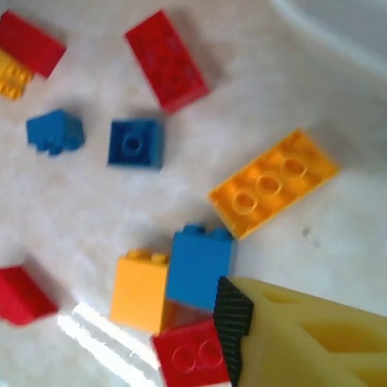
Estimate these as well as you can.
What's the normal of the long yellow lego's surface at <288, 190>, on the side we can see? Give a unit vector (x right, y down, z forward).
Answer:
[-0.25, -0.11, -0.96]
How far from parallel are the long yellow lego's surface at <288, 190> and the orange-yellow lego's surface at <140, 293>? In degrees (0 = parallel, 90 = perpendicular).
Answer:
2°.
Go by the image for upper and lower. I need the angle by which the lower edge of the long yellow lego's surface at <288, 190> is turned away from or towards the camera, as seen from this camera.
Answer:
Towards by 7°.
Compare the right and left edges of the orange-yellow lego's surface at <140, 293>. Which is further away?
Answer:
Left.
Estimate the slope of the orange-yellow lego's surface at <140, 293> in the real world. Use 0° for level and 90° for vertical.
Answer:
0°.
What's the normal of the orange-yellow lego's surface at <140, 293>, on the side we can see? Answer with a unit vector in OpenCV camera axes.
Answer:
[-0.23, -0.08, -0.97]
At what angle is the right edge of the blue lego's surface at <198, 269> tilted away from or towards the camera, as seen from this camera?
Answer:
Towards by 12°.
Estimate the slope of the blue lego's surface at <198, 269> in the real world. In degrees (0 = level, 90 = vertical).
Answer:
0°.
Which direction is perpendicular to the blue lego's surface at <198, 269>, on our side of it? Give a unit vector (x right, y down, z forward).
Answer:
[-0.22, -0.07, -0.97]
